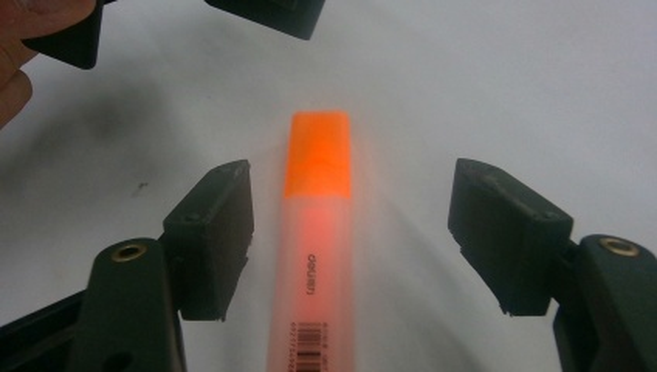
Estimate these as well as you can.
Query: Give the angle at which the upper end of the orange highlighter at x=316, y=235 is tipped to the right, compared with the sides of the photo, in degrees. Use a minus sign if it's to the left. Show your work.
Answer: Ends: upper x=319, y=111; lower x=313, y=371
Result: 1
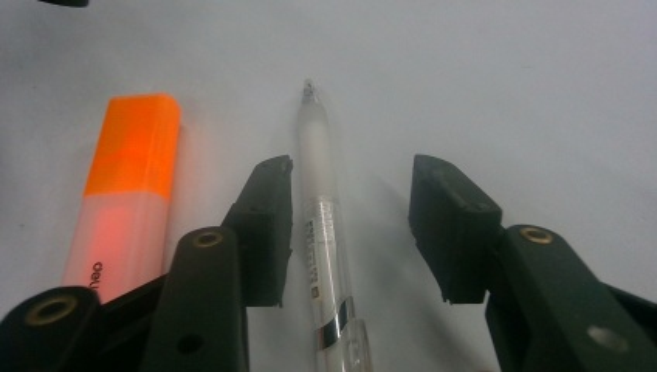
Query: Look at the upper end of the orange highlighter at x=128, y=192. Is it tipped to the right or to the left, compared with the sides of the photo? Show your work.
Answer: Ends: upper x=144, y=88; lower x=111, y=301
Result: to the right
